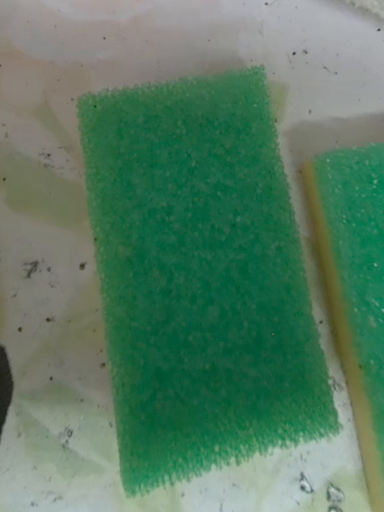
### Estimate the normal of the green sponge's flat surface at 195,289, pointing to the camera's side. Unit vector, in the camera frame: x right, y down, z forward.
x=0.05, y=0.01, z=-1.00

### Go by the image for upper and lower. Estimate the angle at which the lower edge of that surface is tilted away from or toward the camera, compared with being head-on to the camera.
away from the camera by 4 degrees

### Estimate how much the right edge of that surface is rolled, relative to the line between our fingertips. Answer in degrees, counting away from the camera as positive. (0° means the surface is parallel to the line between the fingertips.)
6

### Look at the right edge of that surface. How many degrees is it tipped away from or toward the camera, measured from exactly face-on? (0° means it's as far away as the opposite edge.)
away from the camera by 3 degrees

